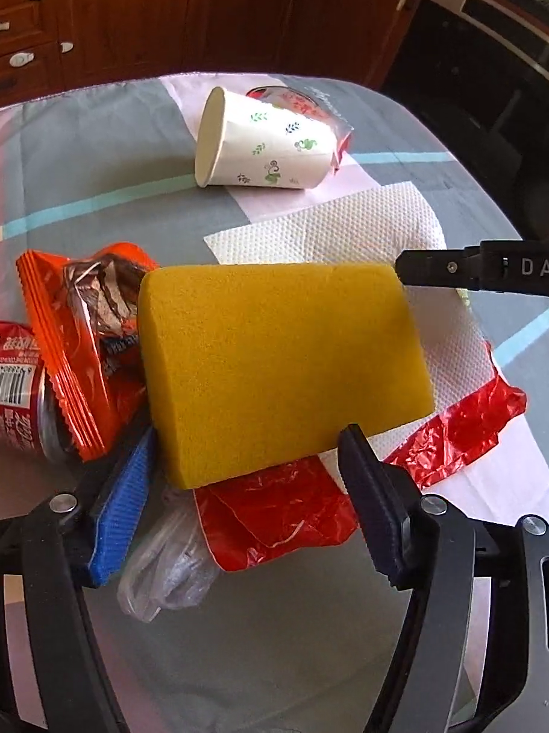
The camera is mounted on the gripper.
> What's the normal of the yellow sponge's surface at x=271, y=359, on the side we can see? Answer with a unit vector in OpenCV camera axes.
x=0.42, y=-0.17, z=-0.89
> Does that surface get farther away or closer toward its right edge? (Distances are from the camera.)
Farther away
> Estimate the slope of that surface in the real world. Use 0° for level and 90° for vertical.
15 degrees
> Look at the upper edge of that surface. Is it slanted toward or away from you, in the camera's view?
Away
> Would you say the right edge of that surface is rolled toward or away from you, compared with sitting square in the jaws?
Away
